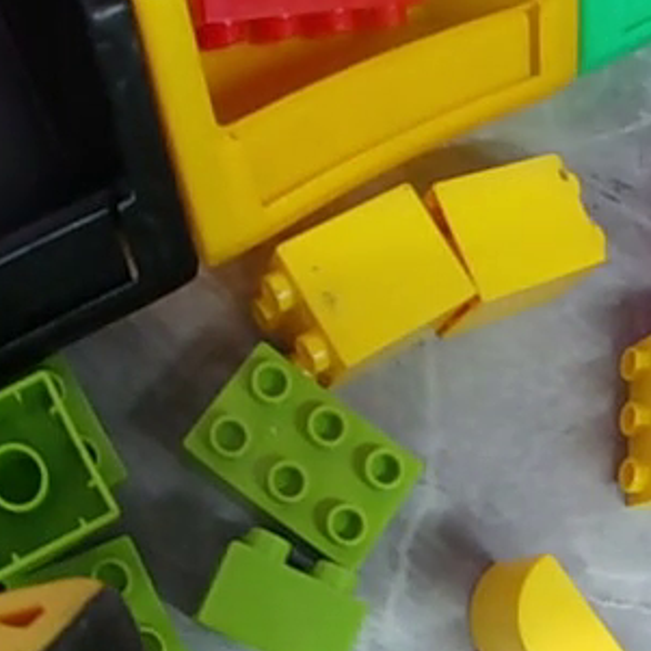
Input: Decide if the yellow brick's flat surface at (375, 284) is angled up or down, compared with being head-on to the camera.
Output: Up.
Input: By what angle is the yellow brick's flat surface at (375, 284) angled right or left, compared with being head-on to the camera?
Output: 17 degrees right.
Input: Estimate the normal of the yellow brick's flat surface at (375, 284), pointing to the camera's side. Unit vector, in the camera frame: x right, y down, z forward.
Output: x=0.23, y=-0.27, z=-0.93
